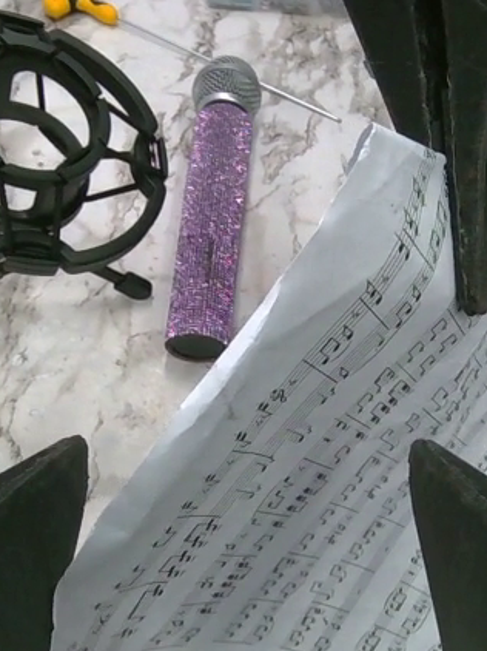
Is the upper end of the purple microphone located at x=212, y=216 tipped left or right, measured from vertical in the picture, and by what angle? Right by 6 deg
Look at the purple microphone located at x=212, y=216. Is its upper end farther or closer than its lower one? Farther
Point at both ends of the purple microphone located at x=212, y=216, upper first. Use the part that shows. x=230, y=56 and x=197, y=360
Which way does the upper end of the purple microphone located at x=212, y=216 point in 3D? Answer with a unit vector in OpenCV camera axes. x=0.06, y=-0.86, z=0.51
